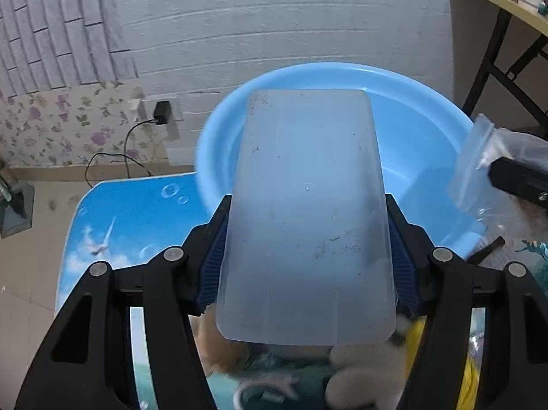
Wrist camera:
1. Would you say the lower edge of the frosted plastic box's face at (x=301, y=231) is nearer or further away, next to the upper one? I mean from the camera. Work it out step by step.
Normal (right, down, forward): [-0.12, -0.24, -0.96]
Result: Nearer.
